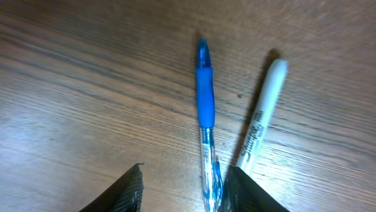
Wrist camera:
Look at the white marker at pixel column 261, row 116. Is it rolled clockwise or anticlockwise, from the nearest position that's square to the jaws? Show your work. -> Ends: upper column 282, row 59; lower column 241, row 172
Axis, lower to upper (right, down, forward): x=0.24, y=-0.94, z=-0.26
Fingers: x=0.00, y=-0.42, z=0.91
Result: Clockwise.
